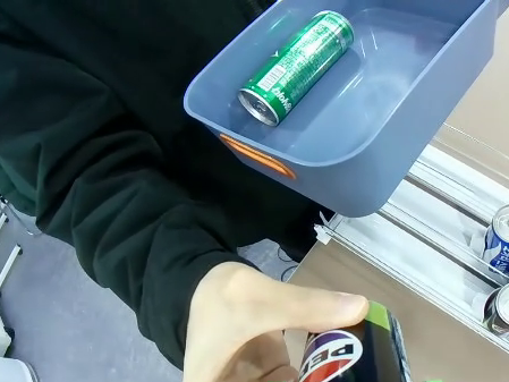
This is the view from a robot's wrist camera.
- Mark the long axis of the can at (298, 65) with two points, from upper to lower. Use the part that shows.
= (346, 19) and (252, 115)
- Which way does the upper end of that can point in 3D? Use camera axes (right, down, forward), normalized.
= x=0.61, y=-0.77, z=0.16
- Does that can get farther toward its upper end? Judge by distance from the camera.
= yep
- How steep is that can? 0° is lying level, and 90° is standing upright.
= 2 degrees
